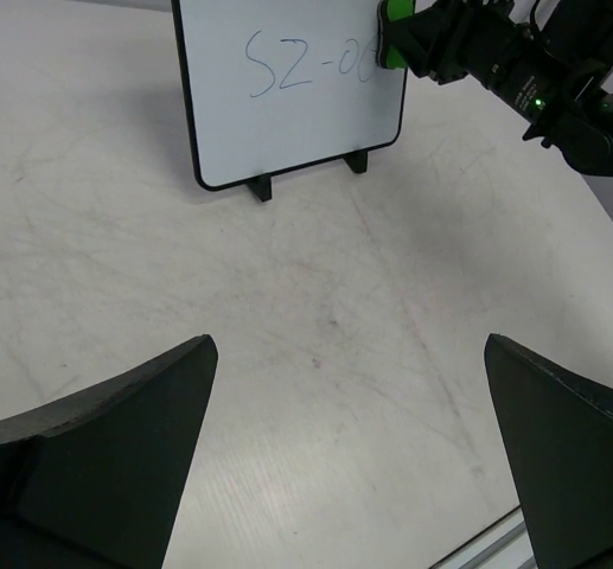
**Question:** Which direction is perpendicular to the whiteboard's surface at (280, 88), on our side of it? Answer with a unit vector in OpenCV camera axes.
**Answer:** [0.61, 0.48, -0.64]

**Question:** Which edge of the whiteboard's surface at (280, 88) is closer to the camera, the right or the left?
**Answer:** The left edge

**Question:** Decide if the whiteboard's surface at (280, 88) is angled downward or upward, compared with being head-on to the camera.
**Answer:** Downward

